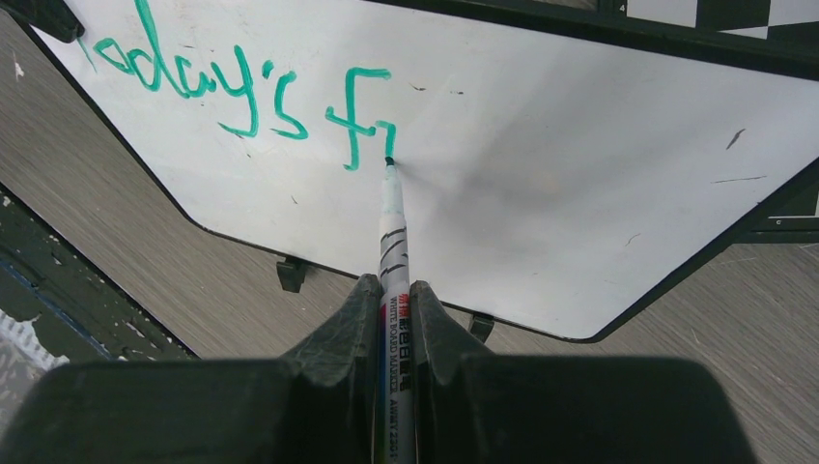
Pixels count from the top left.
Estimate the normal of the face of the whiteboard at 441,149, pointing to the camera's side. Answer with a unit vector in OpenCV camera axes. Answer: (-0.29, 0.83, -0.49)
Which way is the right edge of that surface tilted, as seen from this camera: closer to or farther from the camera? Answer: Closer.
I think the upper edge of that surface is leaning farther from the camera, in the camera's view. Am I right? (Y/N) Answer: N
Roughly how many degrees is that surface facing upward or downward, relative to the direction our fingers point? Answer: Down by 10 degrees.
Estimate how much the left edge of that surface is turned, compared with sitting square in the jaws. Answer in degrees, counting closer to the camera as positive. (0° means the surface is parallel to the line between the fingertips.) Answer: -17
